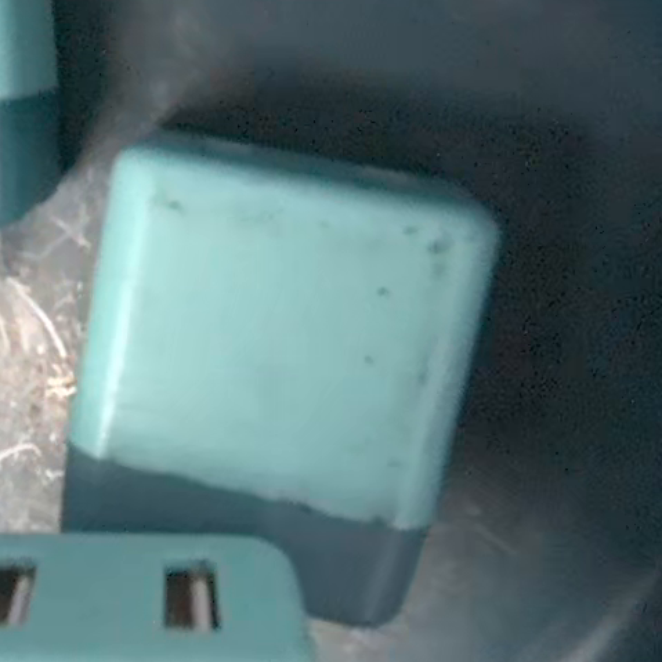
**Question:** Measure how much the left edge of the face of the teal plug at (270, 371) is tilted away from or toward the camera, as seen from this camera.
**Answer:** Toward by 1°

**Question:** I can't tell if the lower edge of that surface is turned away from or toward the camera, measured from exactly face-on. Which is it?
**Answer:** Away

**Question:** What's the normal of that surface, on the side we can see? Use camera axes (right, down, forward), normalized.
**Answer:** [0.08, 0.23, -0.97]

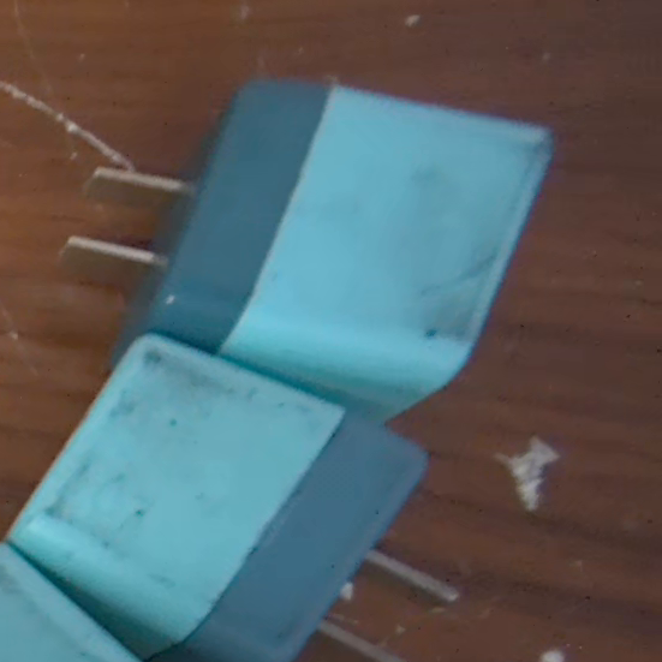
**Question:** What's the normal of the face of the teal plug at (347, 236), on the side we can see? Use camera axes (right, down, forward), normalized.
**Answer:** [0.45, -0.37, -0.82]

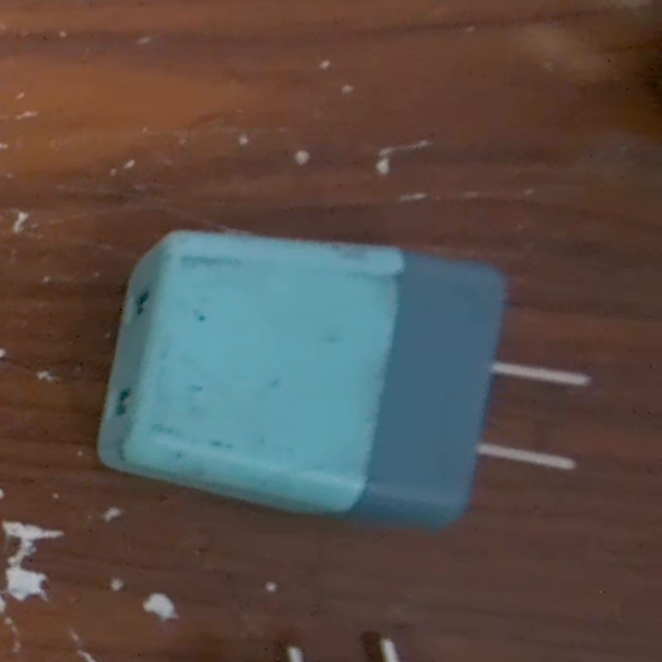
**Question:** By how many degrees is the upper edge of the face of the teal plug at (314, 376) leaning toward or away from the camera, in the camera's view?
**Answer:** Away by 8°

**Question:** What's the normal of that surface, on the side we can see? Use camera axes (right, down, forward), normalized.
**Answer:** [0.39, -0.17, -0.90]

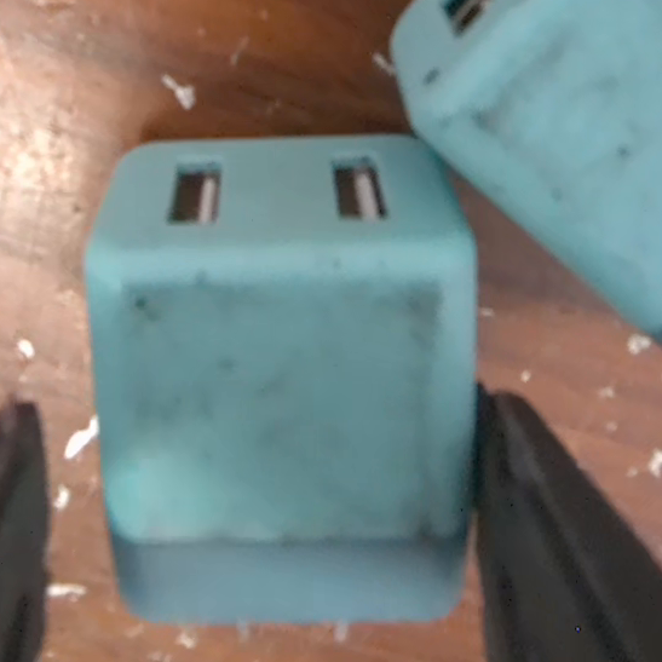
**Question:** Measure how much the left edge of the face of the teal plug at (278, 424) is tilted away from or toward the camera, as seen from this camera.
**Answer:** Toward by 2°

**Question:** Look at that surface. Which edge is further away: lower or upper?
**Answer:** Lower

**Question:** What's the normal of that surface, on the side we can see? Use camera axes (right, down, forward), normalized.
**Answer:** [0.09, 0.56, -0.83]

